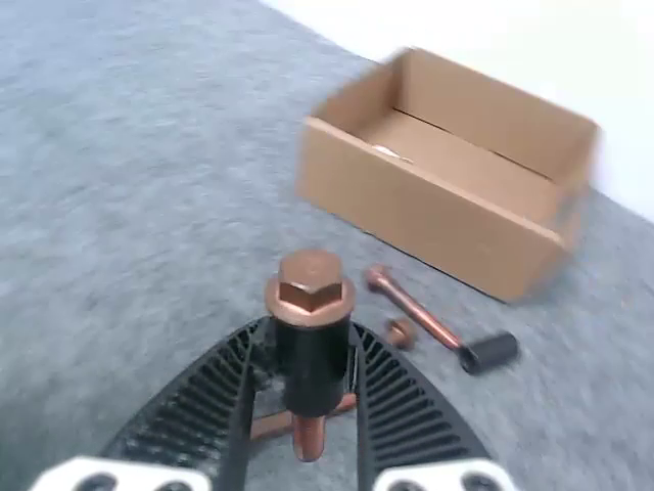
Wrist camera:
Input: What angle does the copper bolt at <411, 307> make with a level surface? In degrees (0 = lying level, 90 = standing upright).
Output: 4 degrees
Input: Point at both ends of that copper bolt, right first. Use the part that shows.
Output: <458, 347> and <367, 269>
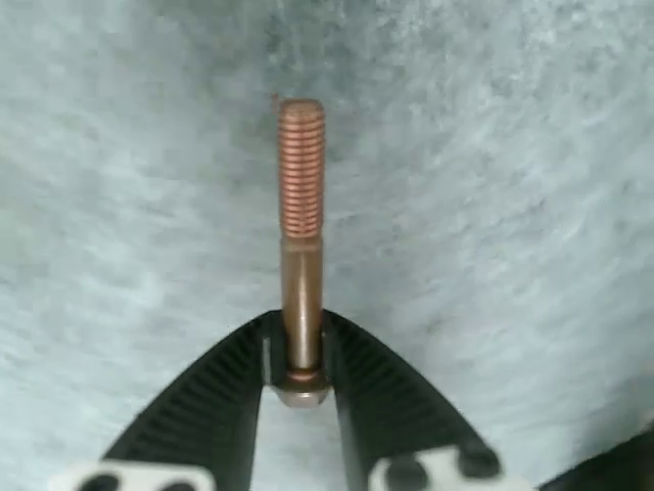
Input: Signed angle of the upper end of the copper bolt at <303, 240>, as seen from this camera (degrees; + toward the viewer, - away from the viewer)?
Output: 23
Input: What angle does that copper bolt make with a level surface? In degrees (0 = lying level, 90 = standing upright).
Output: 8 degrees
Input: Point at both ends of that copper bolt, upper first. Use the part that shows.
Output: <305, 99> and <301, 380>
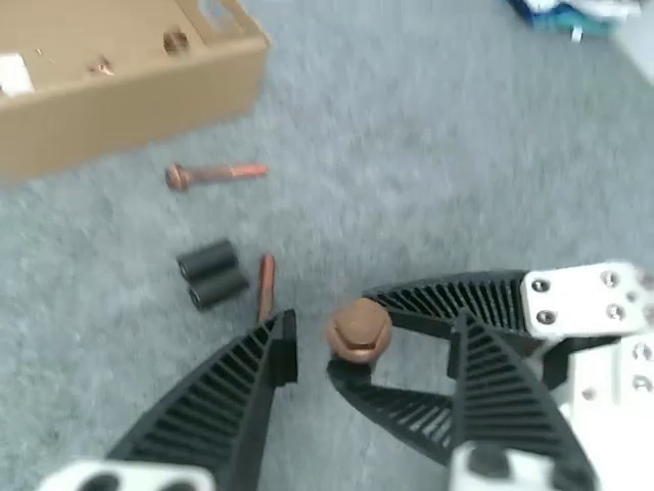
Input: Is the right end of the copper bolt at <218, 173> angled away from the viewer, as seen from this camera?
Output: Yes
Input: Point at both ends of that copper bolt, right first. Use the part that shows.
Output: <268, 168> and <165, 179>
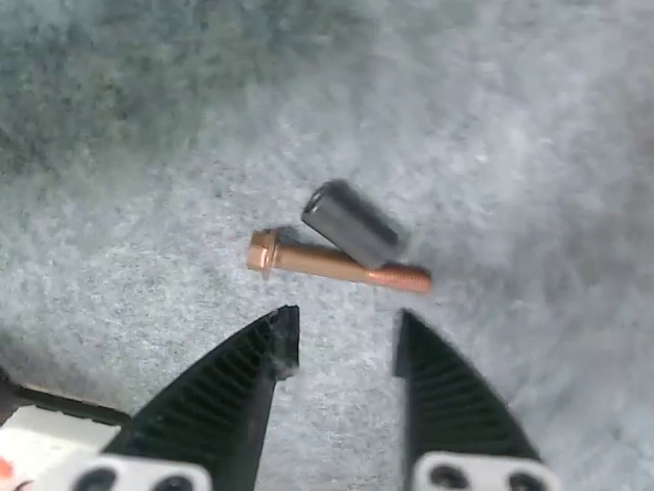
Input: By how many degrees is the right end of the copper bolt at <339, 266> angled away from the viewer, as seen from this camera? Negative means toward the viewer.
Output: 10
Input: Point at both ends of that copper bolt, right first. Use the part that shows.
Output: <431, 285> and <248, 248>
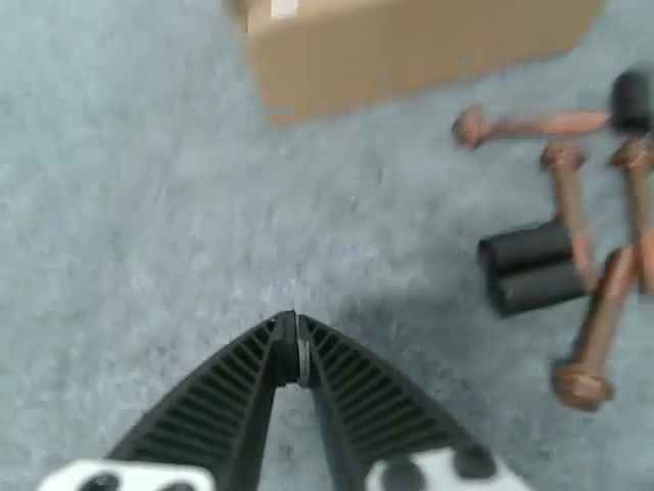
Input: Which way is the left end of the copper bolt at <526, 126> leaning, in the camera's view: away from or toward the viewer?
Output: Toward
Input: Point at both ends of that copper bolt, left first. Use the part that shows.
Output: <453, 130> and <608, 122>
